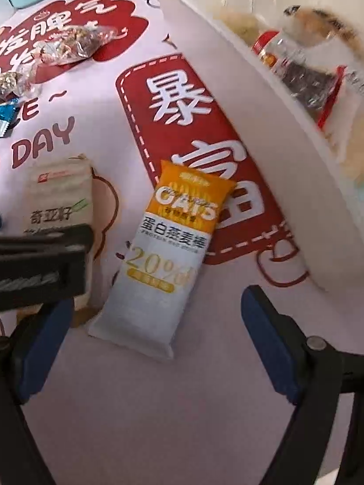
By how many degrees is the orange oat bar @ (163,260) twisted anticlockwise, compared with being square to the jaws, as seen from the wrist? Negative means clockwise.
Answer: -25
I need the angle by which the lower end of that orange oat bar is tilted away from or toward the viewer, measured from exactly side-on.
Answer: 7 degrees toward.
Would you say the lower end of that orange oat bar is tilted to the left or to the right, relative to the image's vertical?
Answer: Left.
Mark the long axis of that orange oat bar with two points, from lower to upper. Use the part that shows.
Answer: (126,351) and (199,167)
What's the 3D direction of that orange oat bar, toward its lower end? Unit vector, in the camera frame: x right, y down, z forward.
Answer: (-0.35, 0.92, -0.19)
